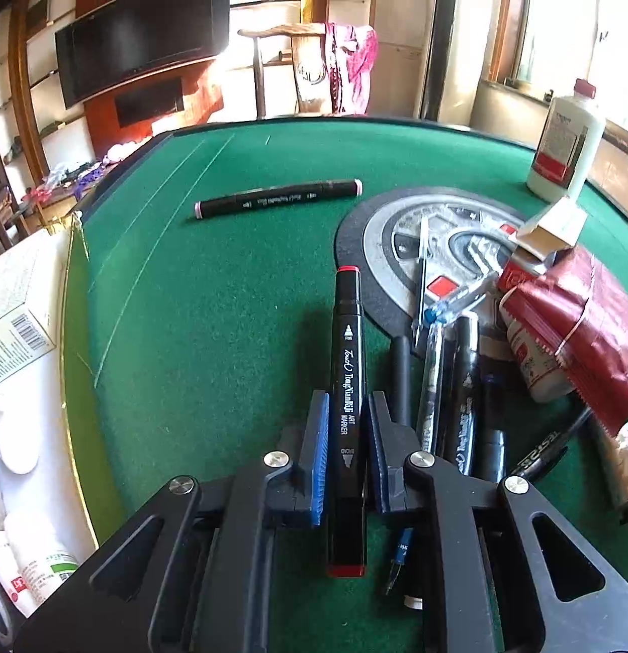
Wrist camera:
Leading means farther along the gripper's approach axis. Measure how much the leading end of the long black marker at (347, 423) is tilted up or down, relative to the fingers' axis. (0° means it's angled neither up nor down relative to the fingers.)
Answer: 39 degrees up
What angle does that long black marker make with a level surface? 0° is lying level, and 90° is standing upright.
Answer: 3 degrees
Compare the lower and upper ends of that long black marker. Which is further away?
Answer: the upper end
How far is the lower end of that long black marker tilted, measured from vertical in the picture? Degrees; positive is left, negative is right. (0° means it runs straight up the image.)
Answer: 1
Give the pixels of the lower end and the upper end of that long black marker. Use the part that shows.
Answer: (345, 577) and (348, 265)
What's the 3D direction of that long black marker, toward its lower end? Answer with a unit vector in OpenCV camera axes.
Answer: [-0.07, 0.81, -0.58]
